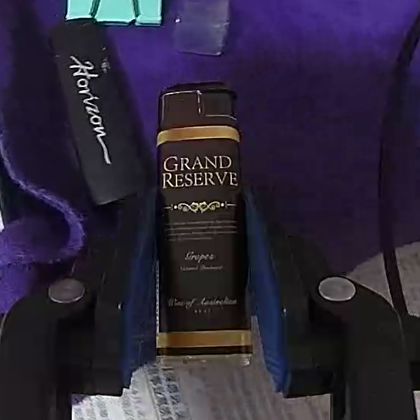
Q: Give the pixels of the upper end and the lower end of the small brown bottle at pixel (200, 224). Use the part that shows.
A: (195, 84) and (206, 362)
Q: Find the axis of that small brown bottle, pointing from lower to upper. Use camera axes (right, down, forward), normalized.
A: [-0.05, -0.95, 0.30]
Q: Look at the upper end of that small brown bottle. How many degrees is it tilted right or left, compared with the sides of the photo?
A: 2° left
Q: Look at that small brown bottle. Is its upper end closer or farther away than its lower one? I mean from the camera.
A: Farther away
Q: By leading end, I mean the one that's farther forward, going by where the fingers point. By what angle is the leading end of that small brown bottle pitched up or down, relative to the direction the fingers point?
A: 42° up
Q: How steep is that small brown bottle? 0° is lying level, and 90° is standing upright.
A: 1°
